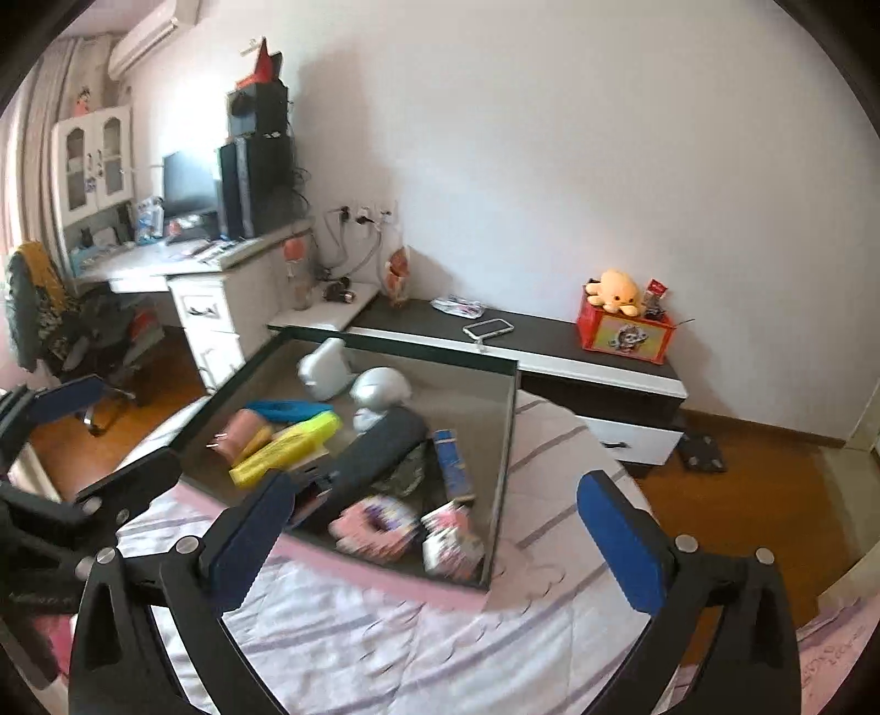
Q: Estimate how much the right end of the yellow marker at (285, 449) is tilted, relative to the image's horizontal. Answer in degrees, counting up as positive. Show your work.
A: Ends: right (339, 417); left (233, 481)
Result: 31
